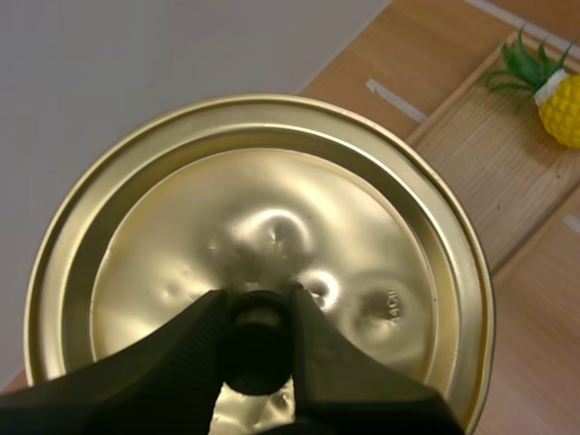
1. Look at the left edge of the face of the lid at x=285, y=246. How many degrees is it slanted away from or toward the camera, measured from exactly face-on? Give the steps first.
Normal (right, down, forward): [-0.04, -0.03, -1.00]
Result: Away by 3 deg.
